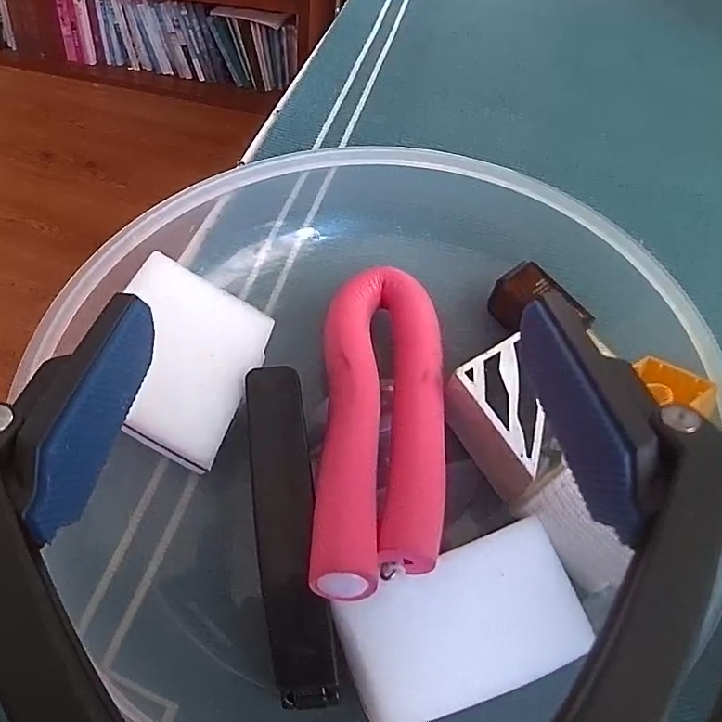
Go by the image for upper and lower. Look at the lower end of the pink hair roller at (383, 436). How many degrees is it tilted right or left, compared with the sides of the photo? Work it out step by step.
Ends: lower (379, 601); upper (383, 267)
Result: Left by 1 degree.
